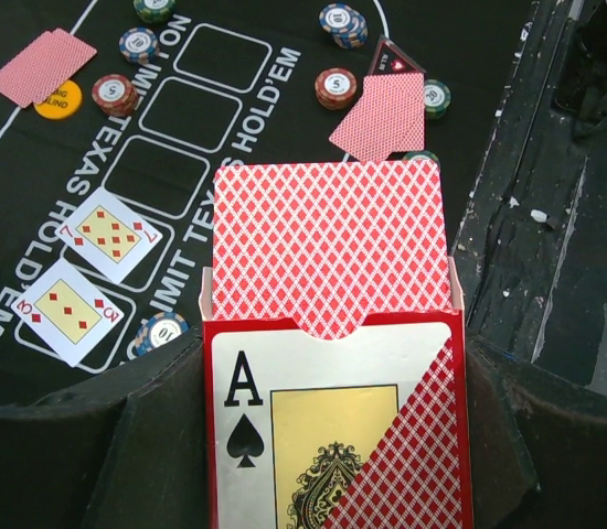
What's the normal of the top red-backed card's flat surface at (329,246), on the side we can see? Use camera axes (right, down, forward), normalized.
(-0.07, -0.30, -0.95)

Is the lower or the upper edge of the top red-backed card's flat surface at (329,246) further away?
Upper.

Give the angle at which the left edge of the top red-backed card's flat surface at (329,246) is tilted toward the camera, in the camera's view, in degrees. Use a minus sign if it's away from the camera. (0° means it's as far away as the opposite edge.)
-1

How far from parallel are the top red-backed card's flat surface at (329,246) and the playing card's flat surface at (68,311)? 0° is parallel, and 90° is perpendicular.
1°.

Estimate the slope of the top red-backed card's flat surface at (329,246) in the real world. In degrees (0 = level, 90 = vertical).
1°.

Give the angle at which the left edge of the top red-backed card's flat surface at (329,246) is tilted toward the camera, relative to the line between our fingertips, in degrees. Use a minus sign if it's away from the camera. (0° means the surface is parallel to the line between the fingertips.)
0

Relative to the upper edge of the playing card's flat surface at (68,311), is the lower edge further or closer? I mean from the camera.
Closer.

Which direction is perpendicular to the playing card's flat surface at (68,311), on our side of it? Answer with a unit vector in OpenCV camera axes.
(-0.06, -0.29, -0.96)

